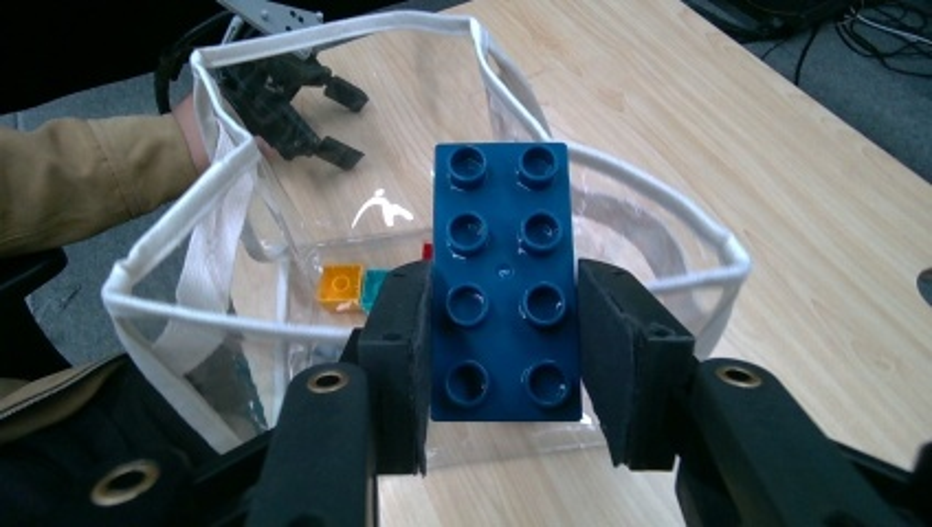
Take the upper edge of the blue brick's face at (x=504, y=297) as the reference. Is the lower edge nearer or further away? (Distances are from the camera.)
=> nearer
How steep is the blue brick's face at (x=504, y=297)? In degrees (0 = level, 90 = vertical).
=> 15 degrees
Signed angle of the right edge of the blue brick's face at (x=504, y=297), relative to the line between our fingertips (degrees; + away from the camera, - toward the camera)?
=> -4
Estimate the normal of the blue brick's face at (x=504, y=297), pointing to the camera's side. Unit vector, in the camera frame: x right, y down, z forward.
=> [-0.07, -0.27, -0.96]
